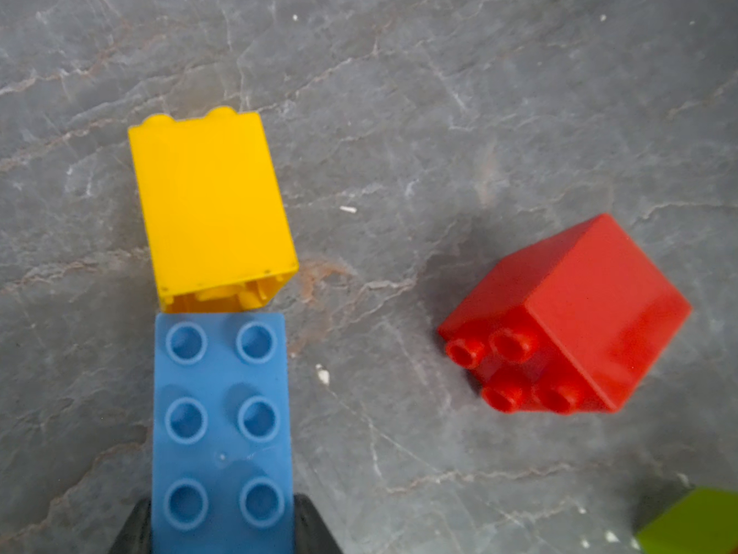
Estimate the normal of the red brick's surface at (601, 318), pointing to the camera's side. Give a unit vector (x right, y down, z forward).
x=0.47, y=-0.29, z=-0.83
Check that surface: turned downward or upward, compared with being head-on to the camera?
Upward.
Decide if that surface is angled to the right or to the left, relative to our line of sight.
To the right.
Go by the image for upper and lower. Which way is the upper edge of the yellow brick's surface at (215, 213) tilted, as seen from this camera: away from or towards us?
Away from us.
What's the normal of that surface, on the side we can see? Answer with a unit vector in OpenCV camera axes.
x=0.47, y=-0.30, z=-0.83
